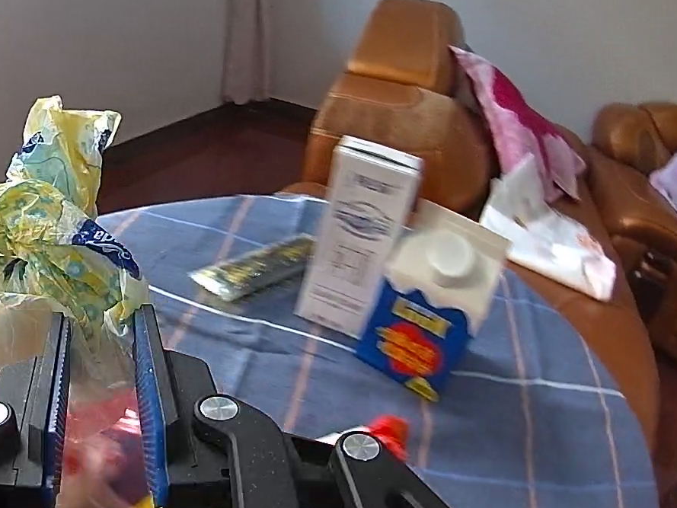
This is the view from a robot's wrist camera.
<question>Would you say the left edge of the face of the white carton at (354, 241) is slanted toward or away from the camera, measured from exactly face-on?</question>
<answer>Away.</answer>
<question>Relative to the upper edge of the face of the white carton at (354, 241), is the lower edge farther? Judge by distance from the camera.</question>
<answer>Yes.</answer>
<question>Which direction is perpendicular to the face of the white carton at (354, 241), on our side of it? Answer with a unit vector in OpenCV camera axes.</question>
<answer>(-0.26, 0.42, -0.87)</answer>
